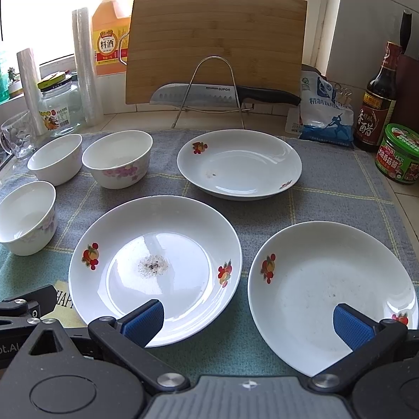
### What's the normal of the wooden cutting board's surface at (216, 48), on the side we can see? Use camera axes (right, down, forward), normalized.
x=-0.06, y=0.41, z=-0.91

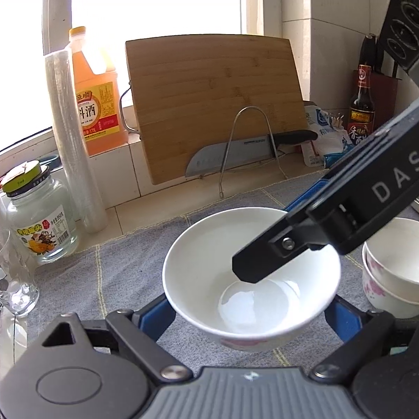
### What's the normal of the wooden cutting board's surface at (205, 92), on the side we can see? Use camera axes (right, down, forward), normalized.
x=0.43, y=0.12, z=-0.90

